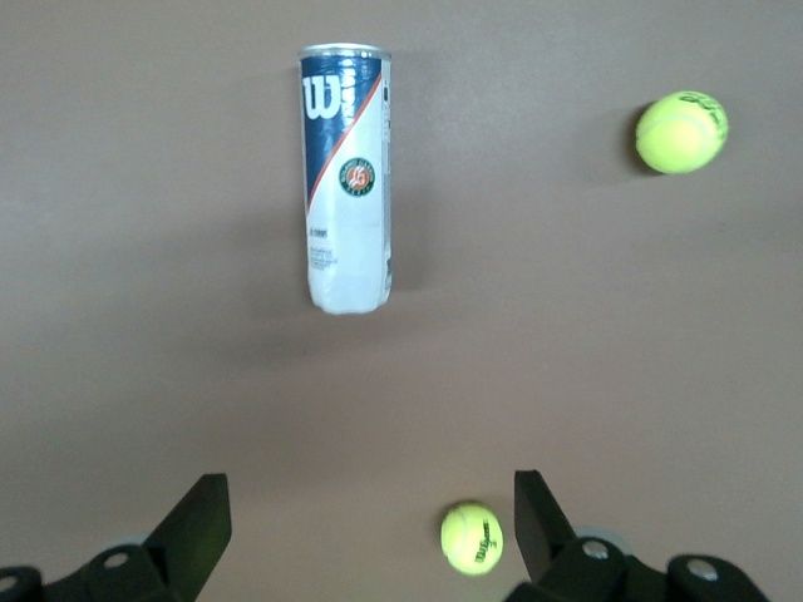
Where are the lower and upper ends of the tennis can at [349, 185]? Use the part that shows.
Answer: [349, 313] and [348, 43]
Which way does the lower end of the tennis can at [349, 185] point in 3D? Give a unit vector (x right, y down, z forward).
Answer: (-0.03, 0.96, 0.29)
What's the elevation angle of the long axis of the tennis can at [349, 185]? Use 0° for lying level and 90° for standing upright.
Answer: 0 deg.
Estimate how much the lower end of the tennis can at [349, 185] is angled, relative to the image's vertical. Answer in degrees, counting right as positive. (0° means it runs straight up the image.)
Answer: 0
